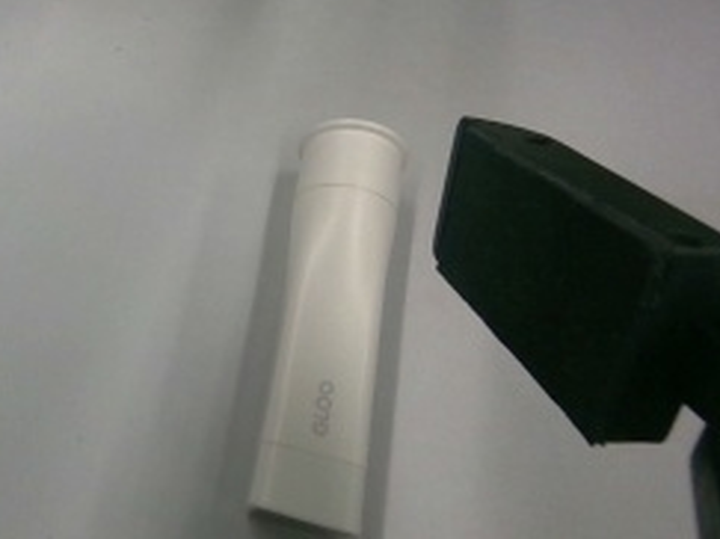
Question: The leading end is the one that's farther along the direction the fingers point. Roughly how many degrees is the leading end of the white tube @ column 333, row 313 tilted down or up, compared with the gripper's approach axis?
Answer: up by 42 degrees

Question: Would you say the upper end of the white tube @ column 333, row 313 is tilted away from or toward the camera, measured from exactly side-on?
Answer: away from the camera

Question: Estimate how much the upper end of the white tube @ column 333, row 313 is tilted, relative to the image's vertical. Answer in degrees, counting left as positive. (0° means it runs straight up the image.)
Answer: -8

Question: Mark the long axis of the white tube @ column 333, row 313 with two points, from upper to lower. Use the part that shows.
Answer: column 358, row 121 and column 304, row 521

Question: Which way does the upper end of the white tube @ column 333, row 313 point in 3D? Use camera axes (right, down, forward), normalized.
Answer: (0.12, -0.89, 0.44)

